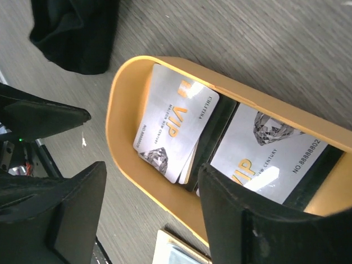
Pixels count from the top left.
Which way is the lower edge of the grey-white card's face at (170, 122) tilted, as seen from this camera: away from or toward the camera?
away from the camera

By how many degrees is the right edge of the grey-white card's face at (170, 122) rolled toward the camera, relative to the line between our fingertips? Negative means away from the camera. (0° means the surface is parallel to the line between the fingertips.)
41

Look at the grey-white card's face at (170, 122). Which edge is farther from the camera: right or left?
the left edge

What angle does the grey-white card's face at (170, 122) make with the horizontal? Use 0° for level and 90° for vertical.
0°

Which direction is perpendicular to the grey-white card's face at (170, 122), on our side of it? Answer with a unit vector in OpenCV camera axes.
x=-0.58, y=0.22, z=-0.78

